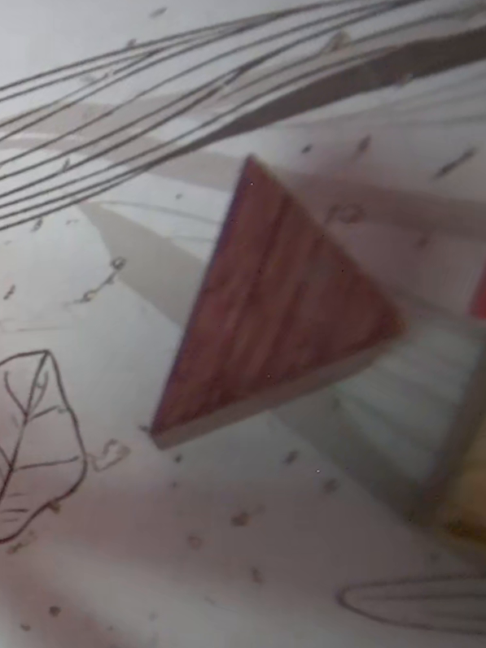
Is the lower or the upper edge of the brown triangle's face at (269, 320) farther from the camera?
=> the upper edge
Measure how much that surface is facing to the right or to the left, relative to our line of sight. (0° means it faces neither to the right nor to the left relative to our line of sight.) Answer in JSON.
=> {"direction": "right", "degrees": 11}
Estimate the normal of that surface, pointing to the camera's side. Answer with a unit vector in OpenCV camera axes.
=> (0.16, -0.23, -0.96)
